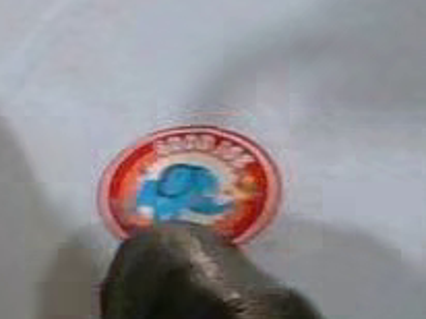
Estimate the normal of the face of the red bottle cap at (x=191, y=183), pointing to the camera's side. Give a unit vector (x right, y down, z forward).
[-0.06, -0.69, -0.72]

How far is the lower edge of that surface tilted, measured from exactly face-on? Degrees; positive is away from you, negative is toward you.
-43

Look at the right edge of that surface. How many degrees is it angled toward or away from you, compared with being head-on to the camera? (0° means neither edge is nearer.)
toward me by 6 degrees

